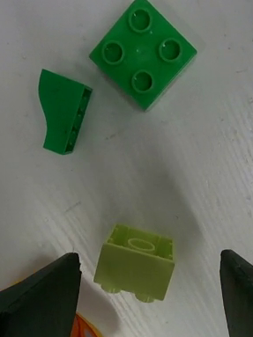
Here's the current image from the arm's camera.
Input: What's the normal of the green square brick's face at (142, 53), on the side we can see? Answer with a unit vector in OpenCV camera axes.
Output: (-0.13, 0.11, -0.98)
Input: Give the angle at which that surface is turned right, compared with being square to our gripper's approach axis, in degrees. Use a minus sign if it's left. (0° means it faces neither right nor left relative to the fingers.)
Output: -2
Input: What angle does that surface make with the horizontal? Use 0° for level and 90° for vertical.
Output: 1 degree
